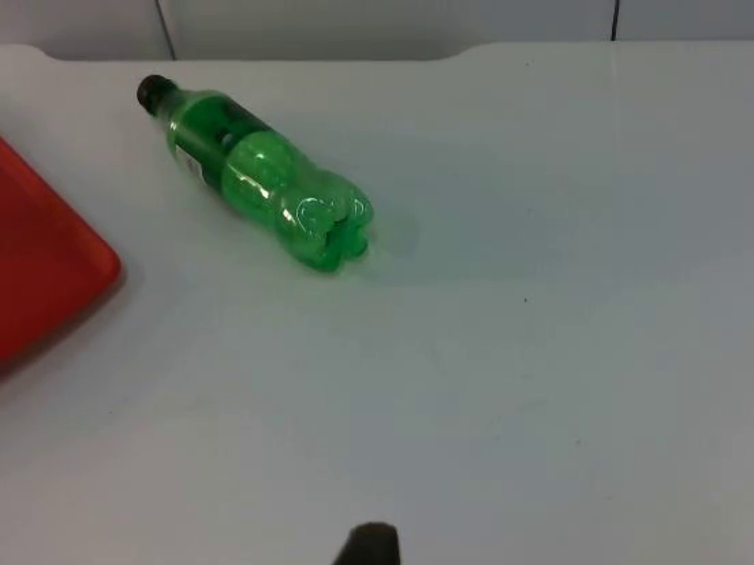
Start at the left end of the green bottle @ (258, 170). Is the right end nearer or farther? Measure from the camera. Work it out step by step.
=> Ends: right (362, 253); left (143, 79)
Axis, left to right (right, down, forward): x=0.67, y=0.55, z=-0.50
Result: nearer
